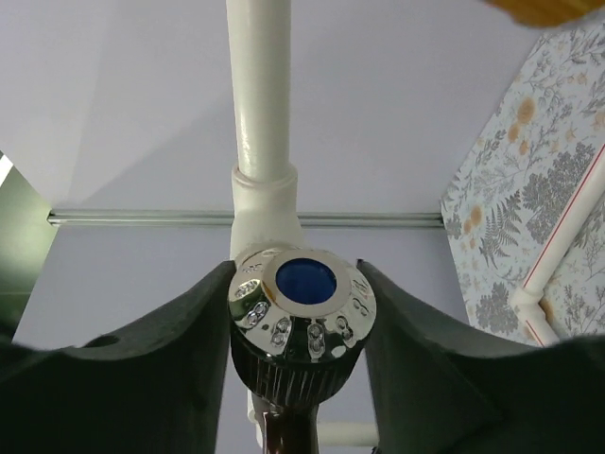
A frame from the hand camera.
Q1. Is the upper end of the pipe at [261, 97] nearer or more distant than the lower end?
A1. Nearer.

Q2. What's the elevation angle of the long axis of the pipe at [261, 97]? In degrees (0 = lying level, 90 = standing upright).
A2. 1 degree.

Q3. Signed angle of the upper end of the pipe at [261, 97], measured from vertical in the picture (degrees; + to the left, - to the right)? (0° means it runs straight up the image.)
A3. 3

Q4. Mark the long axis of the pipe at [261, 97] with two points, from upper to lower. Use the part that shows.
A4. [256, 0] and [266, 182]

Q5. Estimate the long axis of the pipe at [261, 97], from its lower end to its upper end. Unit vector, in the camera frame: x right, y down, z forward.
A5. x=0.01, y=-0.77, z=-0.63

